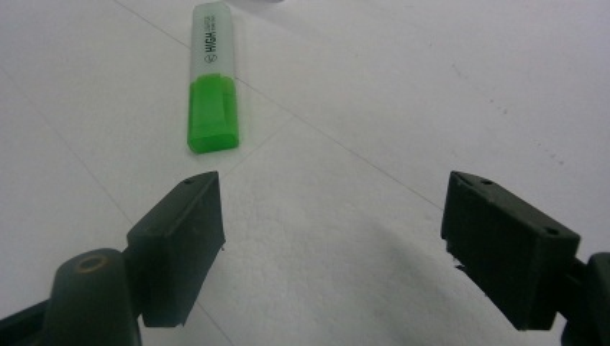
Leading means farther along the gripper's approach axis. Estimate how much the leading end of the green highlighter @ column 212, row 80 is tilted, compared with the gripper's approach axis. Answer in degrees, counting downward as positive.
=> -39
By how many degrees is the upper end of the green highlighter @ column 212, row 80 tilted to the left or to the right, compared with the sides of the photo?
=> 1 degree right.
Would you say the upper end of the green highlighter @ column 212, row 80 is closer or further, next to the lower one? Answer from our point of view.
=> Further.
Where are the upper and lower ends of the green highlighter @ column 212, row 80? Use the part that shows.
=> column 214, row 0 and column 210, row 152
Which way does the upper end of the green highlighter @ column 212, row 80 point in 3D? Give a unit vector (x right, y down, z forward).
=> x=-0.15, y=-0.83, z=0.54
